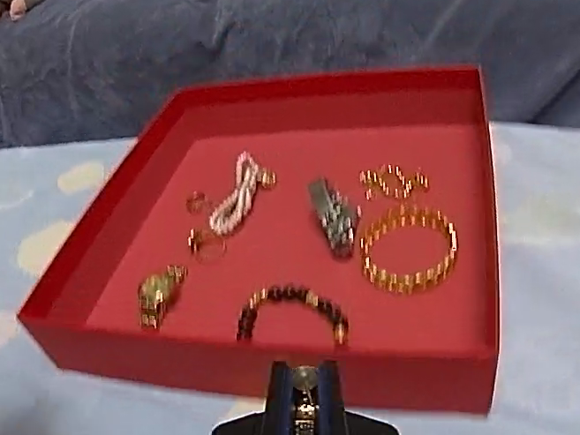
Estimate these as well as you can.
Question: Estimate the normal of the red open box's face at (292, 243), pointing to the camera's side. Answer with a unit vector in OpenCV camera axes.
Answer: [-0.22, -0.74, -0.63]

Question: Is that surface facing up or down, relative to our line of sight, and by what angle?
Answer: 47 degrees up.

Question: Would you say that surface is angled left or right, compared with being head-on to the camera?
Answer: Left.

